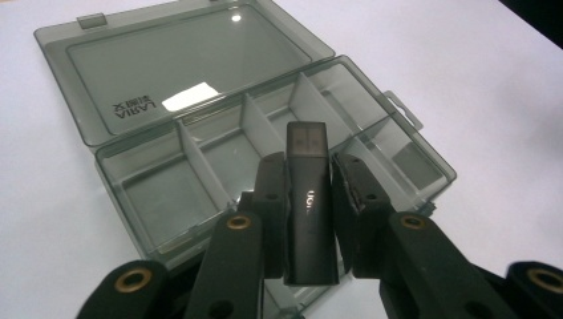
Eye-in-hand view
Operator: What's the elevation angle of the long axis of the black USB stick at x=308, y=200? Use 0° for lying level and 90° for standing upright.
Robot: 6 degrees
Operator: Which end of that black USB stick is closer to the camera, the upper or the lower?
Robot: The lower end
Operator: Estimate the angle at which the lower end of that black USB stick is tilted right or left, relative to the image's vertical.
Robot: Right by 3 degrees
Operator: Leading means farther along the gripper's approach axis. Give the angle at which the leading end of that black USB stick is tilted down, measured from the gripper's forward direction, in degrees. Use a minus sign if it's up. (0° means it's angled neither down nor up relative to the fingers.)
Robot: -38
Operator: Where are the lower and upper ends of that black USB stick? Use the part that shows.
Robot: x=312, y=285 and x=304, y=122
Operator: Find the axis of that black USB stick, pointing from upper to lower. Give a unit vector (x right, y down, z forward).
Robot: (-0.01, 0.83, -0.56)
